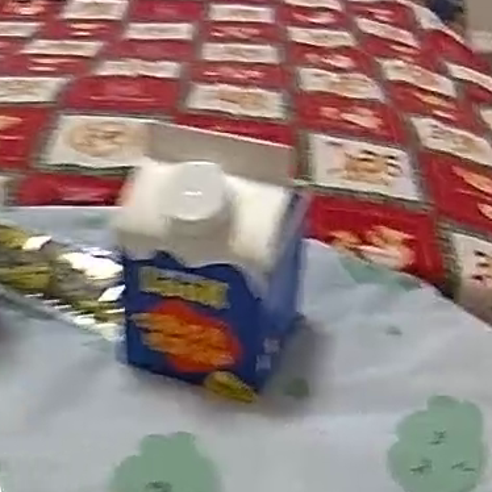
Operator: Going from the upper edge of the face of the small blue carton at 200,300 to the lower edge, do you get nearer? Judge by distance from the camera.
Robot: No.
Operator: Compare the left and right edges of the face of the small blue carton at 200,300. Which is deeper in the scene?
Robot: Left.
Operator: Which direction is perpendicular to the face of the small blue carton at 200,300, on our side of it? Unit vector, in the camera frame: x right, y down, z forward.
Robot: (-0.29, 0.49, -0.82)
